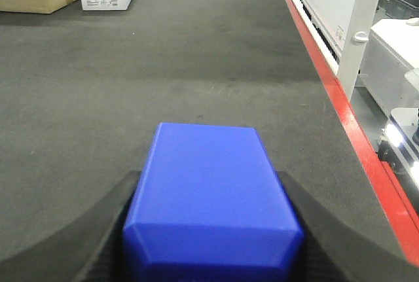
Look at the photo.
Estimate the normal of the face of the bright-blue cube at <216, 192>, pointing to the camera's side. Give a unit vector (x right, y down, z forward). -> (0.08, -0.87, -0.48)
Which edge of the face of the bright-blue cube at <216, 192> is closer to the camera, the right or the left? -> the left edge
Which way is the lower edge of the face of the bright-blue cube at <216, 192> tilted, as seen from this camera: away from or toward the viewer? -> toward the viewer
